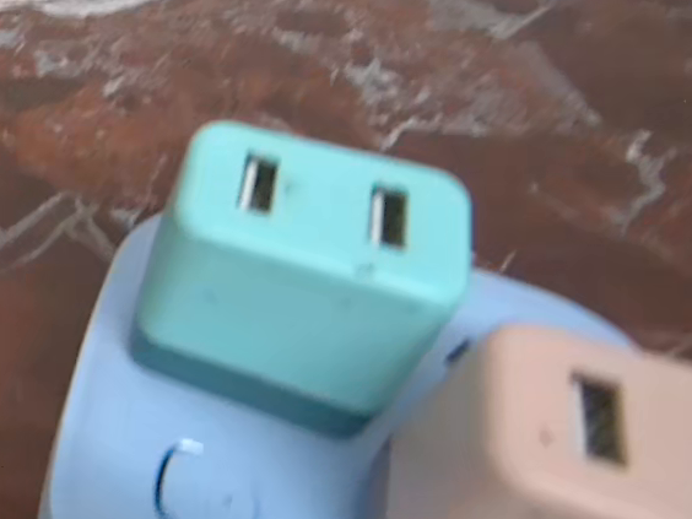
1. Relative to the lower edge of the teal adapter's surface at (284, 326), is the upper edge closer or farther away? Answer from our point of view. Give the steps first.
Normal (right, down, forward): (-0.09, 0.73, -0.67)
Result: Closer
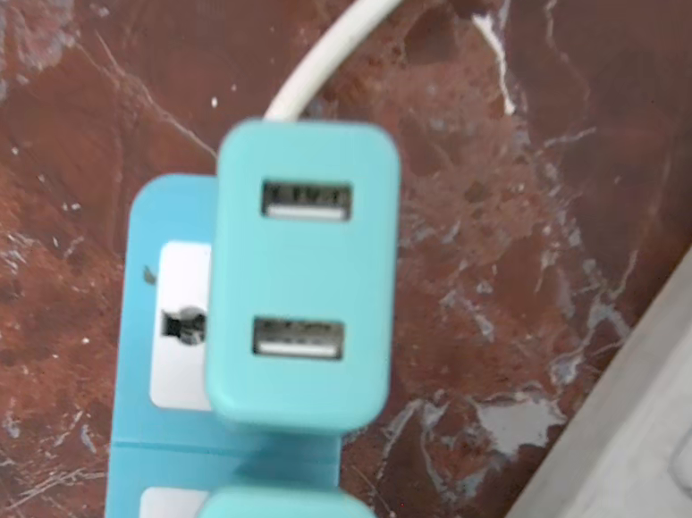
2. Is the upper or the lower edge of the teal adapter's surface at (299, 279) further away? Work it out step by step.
Normal (right, down, forward): (0.14, -0.27, -0.95)
Result: The upper edge
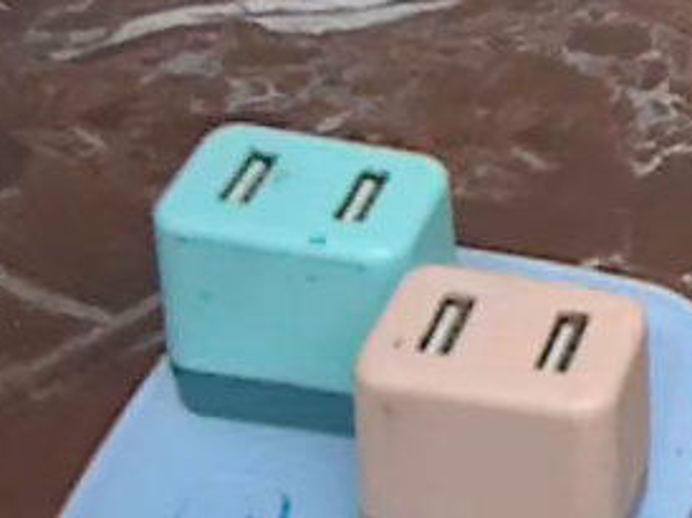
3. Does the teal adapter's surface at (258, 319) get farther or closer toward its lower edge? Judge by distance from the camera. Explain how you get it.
Normal (right, down, forward): (-0.40, 0.64, -0.66)
Result: Farther
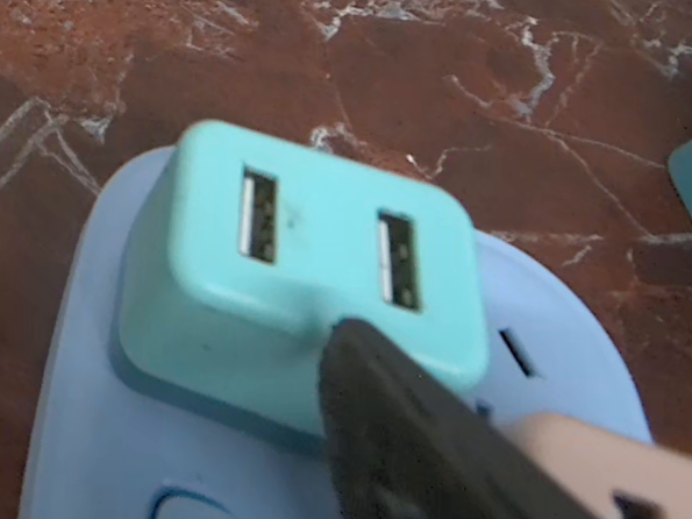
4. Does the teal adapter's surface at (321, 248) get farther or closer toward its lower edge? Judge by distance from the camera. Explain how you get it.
Normal (right, down, forward): (0.39, -0.35, -0.85)
Result: Closer
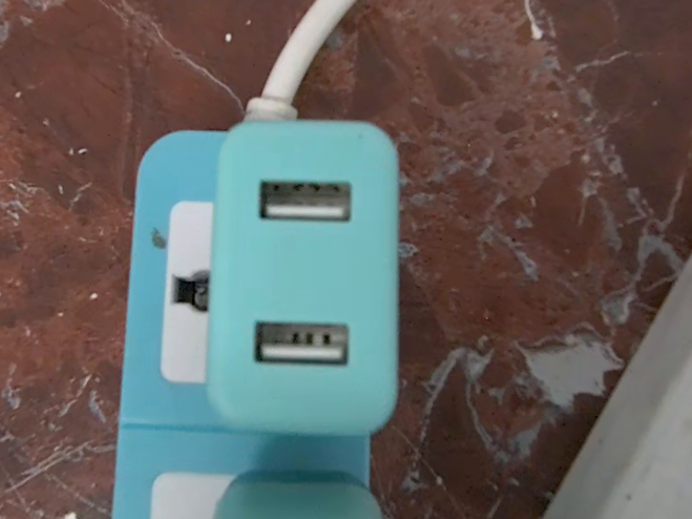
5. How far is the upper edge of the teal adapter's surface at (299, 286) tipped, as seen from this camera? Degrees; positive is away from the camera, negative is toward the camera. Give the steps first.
Normal (right, down, forward): (0.05, -0.11, -0.99)
Result: 4
